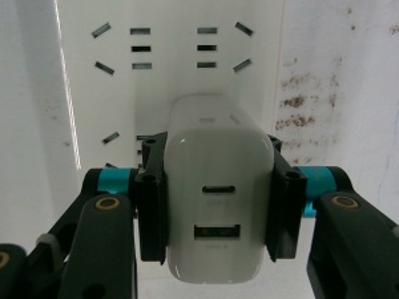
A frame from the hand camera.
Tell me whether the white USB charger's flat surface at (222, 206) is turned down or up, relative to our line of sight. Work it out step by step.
Normal (right, down, forward): [0.09, 0.31, -0.95]
Result: down
